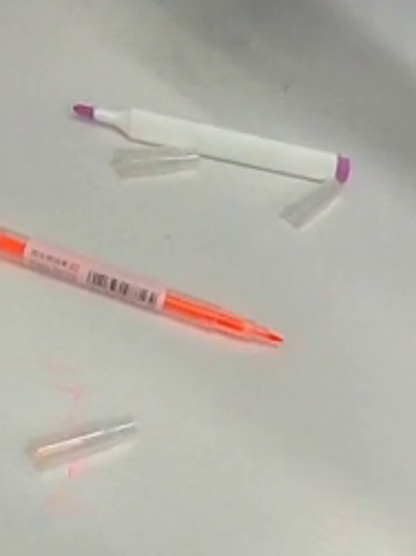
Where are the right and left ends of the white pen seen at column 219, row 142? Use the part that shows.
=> column 349, row 172 and column 74, row 109
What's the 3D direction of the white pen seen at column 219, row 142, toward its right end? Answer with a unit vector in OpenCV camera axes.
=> x=0.98, y=0.11, z=0.13
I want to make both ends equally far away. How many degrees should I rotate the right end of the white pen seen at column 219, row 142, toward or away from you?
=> Turn it 8° toward me.
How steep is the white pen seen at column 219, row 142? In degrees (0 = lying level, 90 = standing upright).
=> 1°.
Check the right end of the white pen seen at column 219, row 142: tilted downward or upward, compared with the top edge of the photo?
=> Downward.
